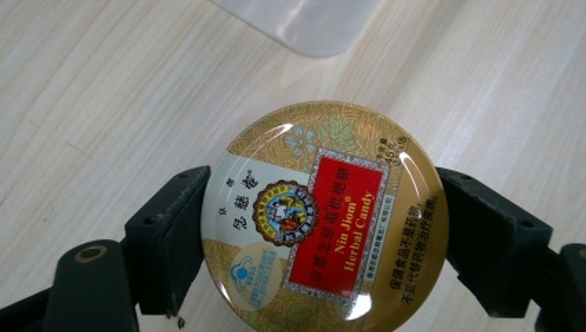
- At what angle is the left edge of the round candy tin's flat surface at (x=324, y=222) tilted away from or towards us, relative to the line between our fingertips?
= 1° away
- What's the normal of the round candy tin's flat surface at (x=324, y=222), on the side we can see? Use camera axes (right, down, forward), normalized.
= (-0.02, -0.05, -1.00)
